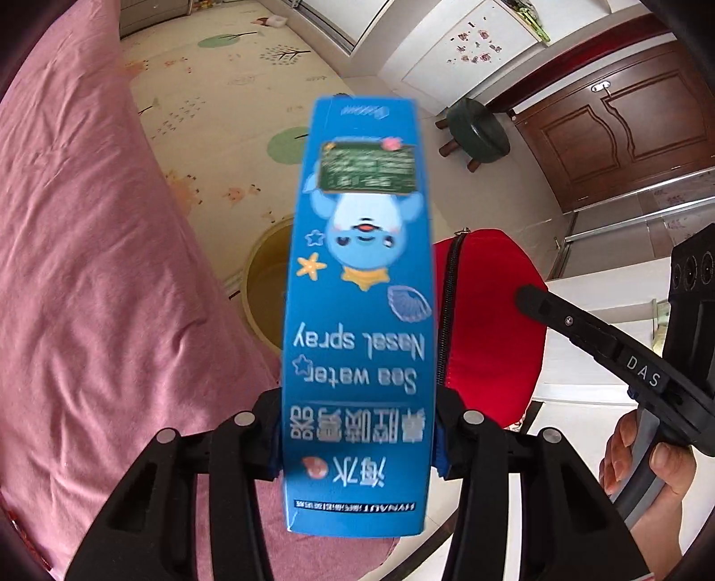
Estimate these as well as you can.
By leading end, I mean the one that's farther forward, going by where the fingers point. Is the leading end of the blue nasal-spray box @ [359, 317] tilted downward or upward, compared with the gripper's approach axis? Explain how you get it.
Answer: Ends: upper [355, 95]; lower [363, 538]
Axis, lower to upper (right, down, forward): x=-0.02, y=-0.98, z=0.19
Fingers: x=-0.01, y=-0.24, z=0.97
Result: Up.
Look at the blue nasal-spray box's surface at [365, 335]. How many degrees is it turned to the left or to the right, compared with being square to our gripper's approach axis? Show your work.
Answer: Normal (right, down, forward): x=-0.01, y=-0.19, z=-0.98
Fingers: x=-0.01, y=-0.24, z=0.97
Result: 1° left.
